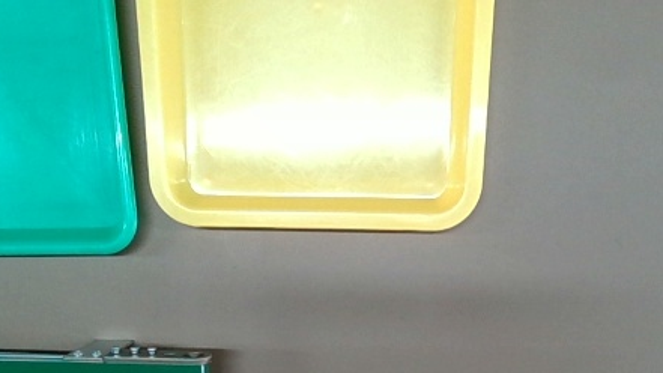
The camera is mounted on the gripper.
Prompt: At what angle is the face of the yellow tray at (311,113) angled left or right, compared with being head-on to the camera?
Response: 5° left.

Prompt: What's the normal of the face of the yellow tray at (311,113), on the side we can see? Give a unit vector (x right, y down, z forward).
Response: x=-0.06, y=-0.03, z=-1.00

